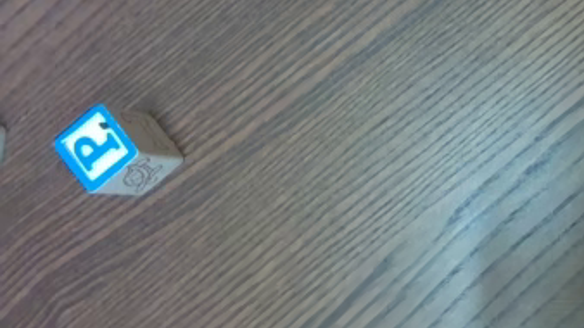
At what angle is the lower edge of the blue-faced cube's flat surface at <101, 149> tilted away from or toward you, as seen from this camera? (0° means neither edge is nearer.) toward me by 7 degrees
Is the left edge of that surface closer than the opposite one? no
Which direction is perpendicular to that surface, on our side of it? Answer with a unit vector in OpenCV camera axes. (-0.44, -0.08, -0.90)
